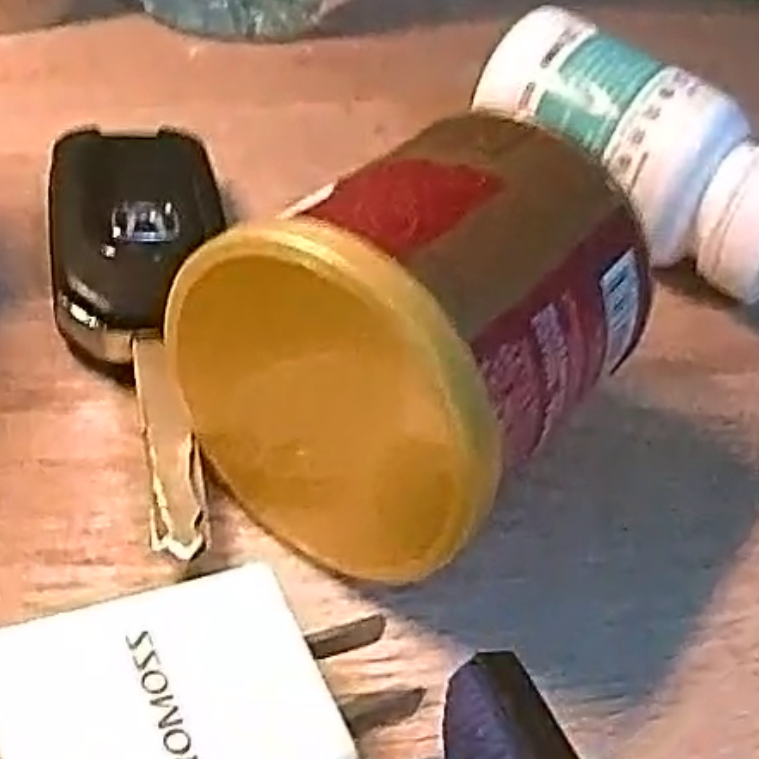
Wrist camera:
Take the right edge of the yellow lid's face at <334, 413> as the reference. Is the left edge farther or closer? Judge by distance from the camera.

Farther.

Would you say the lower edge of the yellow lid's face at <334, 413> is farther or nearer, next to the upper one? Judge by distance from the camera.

Farther.

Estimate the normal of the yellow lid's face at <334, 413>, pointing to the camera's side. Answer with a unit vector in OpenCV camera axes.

[-0.59, 0.45, -0.67]

